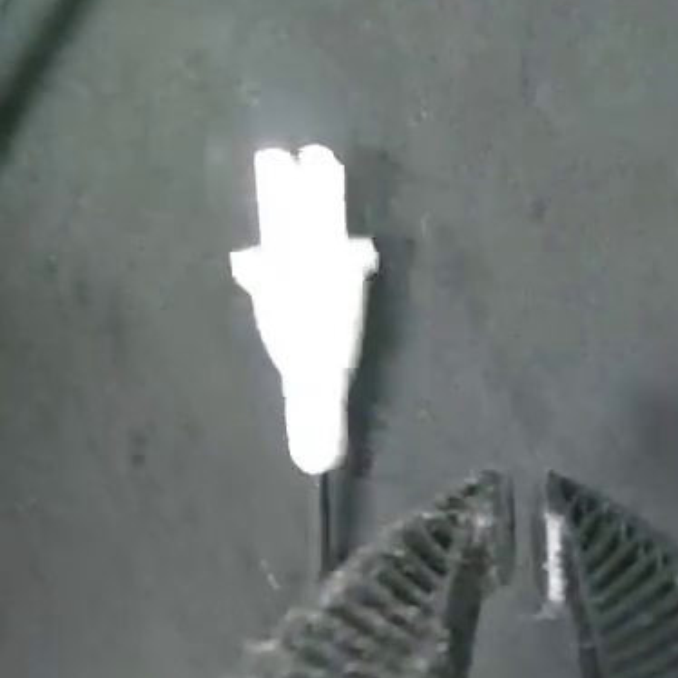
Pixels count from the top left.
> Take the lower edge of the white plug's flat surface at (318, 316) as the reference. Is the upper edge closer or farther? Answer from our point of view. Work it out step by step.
Normal (right, down, forward): (-0.12, 0.23, -0.96)
Result: closer
